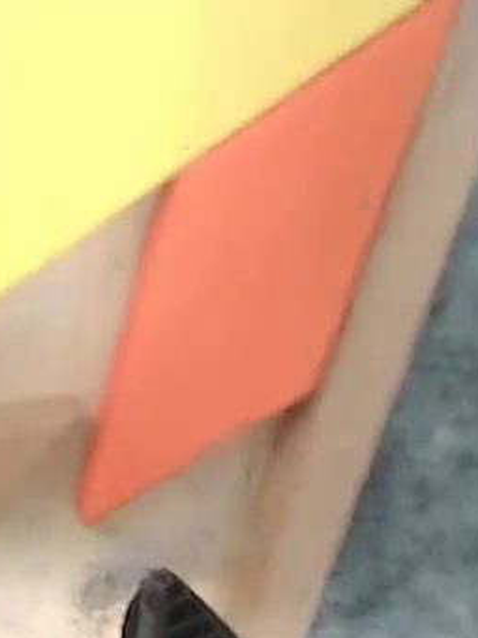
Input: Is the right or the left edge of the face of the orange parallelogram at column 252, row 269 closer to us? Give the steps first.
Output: Normal (right, down, forward): [0.27, 0.20, -0.94]
Result: Left
